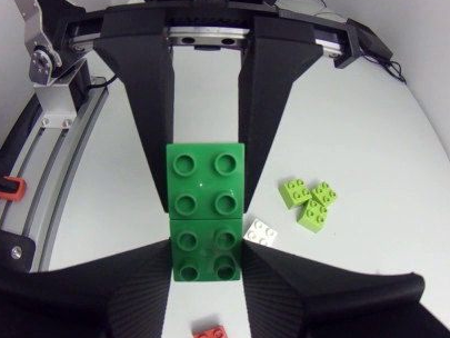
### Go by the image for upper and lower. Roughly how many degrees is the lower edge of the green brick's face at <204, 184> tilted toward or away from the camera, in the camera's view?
10° away

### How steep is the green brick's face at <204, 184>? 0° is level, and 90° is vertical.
41°

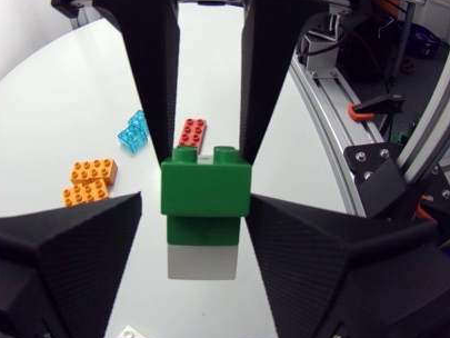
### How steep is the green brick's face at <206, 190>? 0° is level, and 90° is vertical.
46°

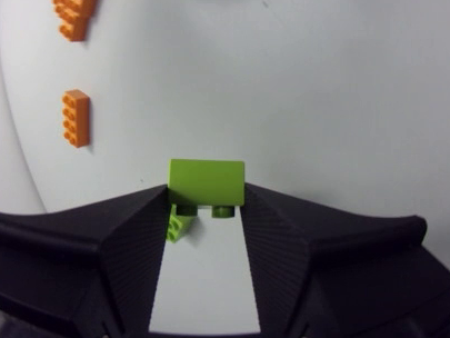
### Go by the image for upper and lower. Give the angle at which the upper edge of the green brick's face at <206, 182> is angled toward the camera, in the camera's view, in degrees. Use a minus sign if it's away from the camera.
-2

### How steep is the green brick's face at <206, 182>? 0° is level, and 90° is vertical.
45°

